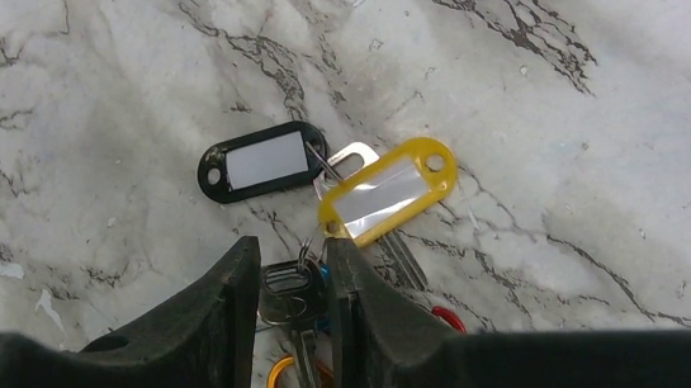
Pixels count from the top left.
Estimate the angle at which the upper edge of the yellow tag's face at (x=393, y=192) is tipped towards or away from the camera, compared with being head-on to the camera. 6 degrees away from the camera
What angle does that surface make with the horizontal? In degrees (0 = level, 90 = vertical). 5 degrees
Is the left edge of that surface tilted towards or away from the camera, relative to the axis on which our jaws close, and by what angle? 13 degrees away from the camera
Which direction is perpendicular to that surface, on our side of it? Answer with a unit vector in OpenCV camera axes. [-0.15, -0.11, -0.98]
